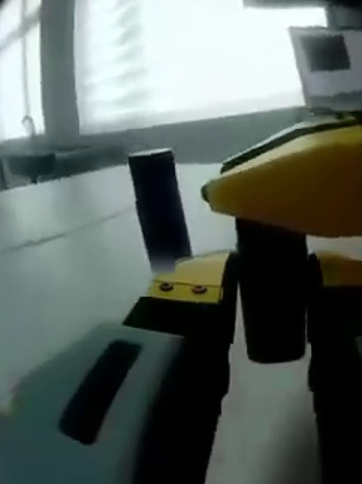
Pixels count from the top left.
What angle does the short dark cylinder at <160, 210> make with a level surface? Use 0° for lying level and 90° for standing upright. 87 deg
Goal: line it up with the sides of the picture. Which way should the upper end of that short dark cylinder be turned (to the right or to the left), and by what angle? turn it 9 deg to the right
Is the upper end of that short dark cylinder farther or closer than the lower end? closer
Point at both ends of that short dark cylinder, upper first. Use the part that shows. <152, 150> and <171, 268>
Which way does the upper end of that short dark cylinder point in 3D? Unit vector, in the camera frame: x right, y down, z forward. [-0.14, -0.93, -0.34]
